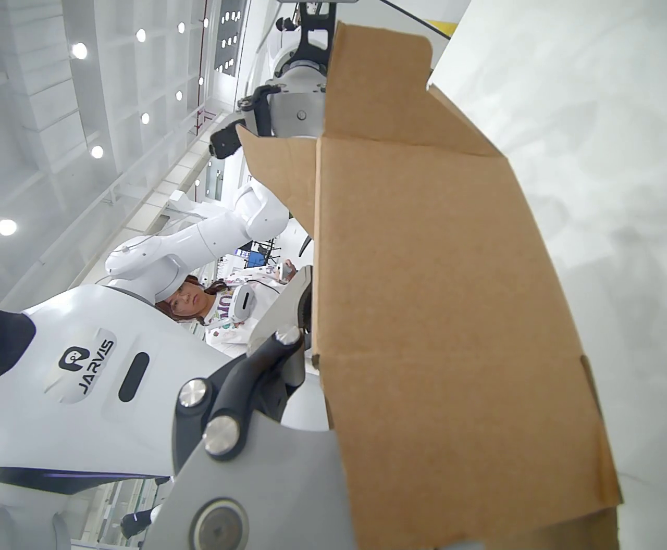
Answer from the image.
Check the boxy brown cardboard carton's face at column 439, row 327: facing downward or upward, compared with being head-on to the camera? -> Up
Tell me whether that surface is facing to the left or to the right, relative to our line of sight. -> Right
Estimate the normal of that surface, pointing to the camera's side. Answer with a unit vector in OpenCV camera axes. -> (0.10, -0.34, -0.94)
